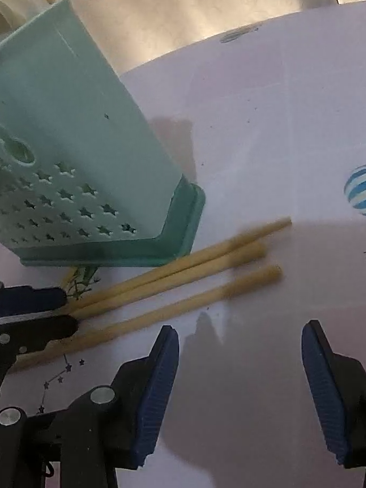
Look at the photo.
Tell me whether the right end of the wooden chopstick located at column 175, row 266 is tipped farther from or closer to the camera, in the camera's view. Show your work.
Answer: Ends: right column 291, row 221; left column 60, row 312
Axis, left to right (right, down, forward): x=0.89, y=-0.36, z=-0.29
Result: Closer to the camera
